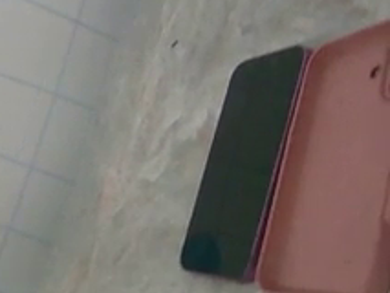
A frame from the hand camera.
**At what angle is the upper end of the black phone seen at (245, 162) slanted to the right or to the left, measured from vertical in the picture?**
Right by 17°

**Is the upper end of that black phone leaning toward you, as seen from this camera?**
Nope

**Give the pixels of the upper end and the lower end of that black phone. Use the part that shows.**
(280, 43) and (210, 277)

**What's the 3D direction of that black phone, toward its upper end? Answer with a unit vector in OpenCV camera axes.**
(0.27, -0.94, 0.21)

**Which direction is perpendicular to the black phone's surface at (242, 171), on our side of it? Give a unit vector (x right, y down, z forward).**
(-0.82, -0.34, -0.47)

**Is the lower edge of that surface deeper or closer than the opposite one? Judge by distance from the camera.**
Closer

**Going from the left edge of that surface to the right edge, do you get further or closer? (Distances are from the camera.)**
Closer

